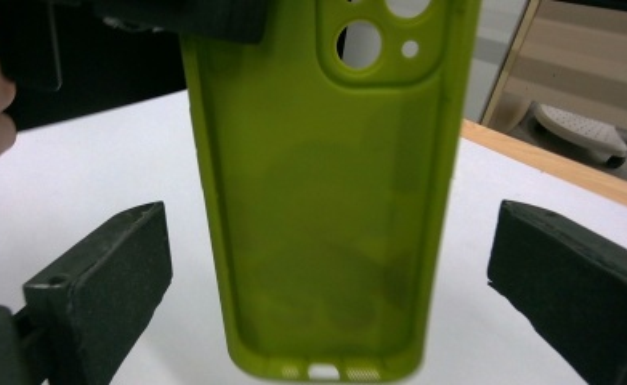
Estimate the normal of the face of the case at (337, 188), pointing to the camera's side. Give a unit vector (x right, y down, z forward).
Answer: x=-0.02, y=0.39, z=-0.92
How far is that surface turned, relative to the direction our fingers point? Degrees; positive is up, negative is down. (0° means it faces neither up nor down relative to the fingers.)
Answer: -5
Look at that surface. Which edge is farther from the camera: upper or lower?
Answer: Lower.
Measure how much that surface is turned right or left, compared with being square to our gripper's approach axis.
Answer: Left by 4°.
